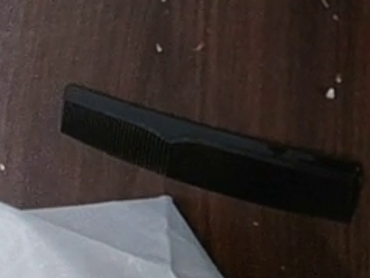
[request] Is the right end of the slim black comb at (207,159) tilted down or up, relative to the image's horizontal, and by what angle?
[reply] Down by 17 degrees.
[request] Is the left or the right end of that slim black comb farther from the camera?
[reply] Left.
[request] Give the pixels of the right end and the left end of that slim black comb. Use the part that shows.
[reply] (357,200) and (60,107)
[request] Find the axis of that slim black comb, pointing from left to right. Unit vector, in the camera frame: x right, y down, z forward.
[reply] [0.70, 0.19, -0.69]
